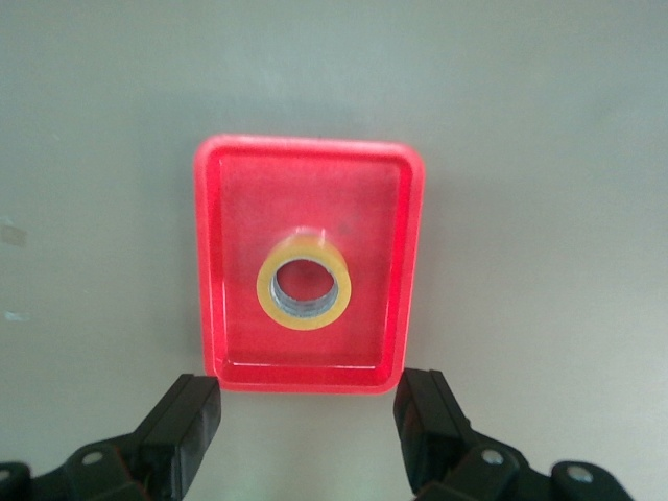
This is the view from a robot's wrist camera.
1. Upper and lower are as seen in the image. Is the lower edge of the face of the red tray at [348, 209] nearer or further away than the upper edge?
Further away
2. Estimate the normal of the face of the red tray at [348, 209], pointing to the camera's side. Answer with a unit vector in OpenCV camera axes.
x=0.03, y=0.28, z=-0.96
